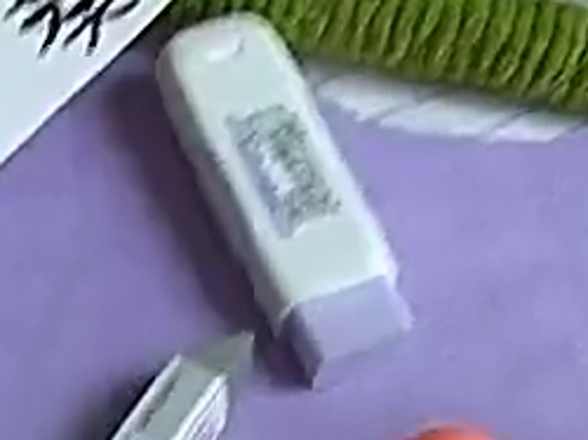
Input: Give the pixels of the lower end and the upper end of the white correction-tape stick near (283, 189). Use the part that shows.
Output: (363, 355) and (205, 22)
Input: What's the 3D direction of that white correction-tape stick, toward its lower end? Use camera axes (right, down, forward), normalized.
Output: (0.39, 0.82, -0.43)
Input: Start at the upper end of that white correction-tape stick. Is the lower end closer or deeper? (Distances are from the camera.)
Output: Closer.
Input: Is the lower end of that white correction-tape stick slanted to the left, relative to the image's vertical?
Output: Nope.
